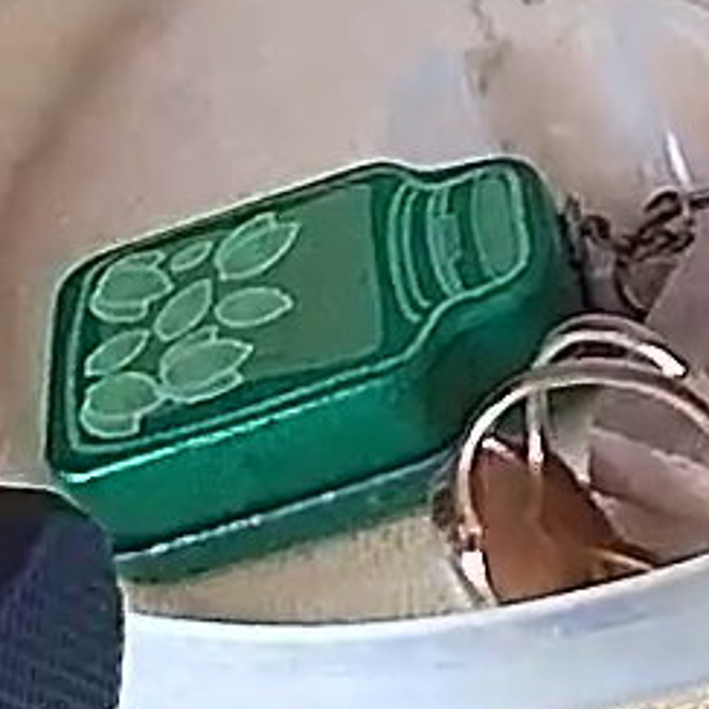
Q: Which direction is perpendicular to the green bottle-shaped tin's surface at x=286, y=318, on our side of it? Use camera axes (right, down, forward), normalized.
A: [-0.35, -0.67, -0.65]
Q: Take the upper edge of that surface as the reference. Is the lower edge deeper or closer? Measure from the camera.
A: closer
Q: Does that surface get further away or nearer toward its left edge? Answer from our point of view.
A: further away
